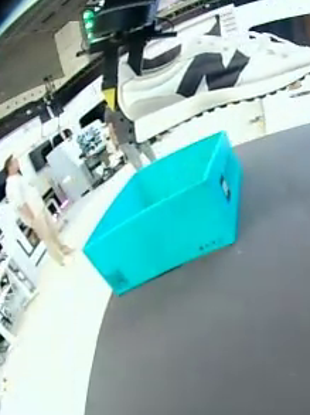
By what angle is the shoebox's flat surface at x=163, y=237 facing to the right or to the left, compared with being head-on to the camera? Left by 12°.
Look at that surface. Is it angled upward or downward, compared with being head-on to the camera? Down.
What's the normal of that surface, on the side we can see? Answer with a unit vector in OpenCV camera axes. (-0.21, 0.49, -0.85)
